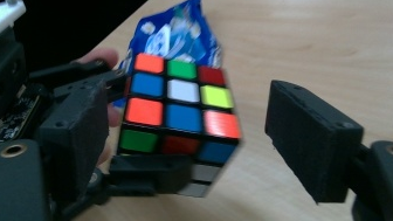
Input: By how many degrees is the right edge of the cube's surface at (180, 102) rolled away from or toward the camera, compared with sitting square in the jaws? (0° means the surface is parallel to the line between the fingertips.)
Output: away by 10 degrees
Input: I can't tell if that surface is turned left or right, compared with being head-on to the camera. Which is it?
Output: right
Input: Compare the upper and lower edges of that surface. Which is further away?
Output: upper
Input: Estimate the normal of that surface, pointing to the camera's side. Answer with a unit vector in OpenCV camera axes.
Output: x=0.26, y=-0.68, z=-0.69
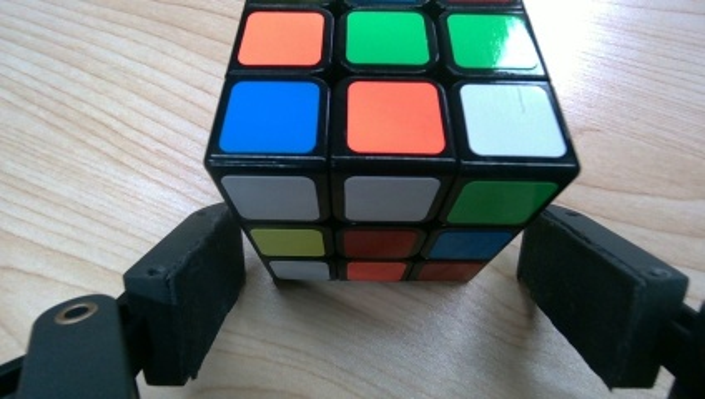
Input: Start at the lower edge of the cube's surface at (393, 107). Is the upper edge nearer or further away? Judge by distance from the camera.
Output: further away
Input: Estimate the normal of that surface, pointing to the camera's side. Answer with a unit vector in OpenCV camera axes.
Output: x=0.01, y=-0.45, z=-0.89
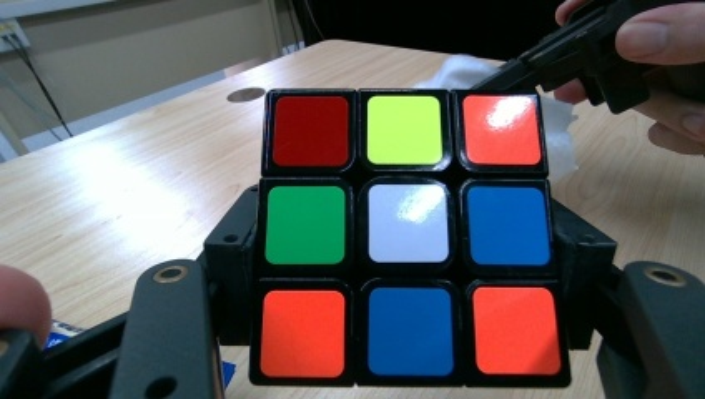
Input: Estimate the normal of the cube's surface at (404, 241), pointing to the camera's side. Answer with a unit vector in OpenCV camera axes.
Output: x=-0.06, y=-0.16, z=-0.99
